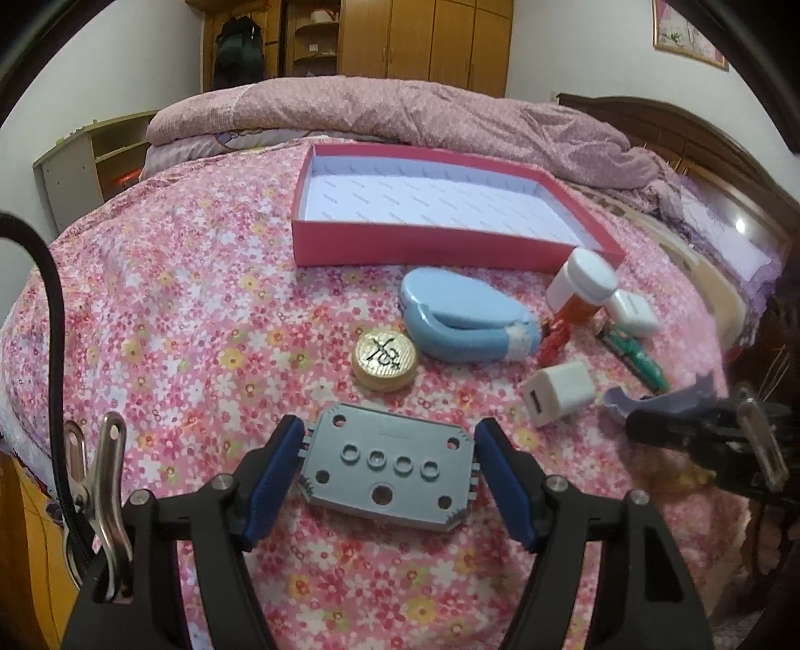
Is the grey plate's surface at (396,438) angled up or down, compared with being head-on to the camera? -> Up
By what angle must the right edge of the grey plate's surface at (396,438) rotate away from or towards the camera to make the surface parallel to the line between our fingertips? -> 0 deg
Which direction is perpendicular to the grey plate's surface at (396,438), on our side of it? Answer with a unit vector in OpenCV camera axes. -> (0.05, -0.63, -0.78)
